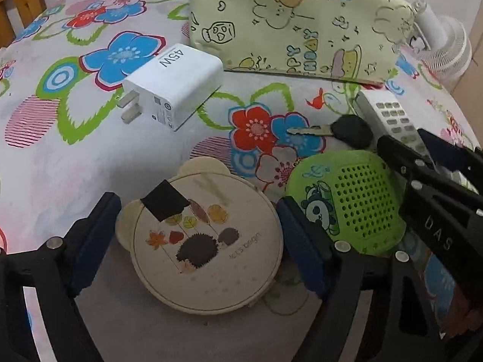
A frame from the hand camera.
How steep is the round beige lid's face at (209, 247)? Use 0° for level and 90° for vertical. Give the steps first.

Normal (right, down, forward): x=0.16, y=-0.45, z=-0.88
Up: x=0.17, y=-0.44, z=-0.88
Result: 1 degree

